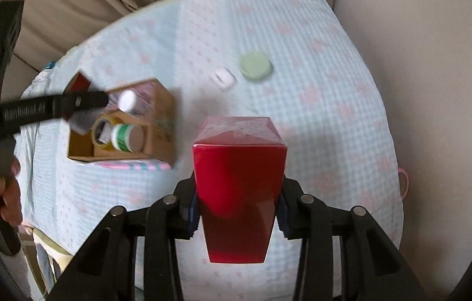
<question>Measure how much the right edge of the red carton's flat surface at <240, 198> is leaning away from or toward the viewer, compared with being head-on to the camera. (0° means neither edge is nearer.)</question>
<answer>2° away</answer>
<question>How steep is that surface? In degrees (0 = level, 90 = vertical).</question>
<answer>34°</answer>
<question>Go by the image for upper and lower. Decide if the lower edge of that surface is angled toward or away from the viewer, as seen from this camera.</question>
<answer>away</answer>
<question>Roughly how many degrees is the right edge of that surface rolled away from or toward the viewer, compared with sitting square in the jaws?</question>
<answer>0°</answer>
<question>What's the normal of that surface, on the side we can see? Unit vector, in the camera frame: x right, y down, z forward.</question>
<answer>x=0.00, y=0.40, z=-0.92</answer>
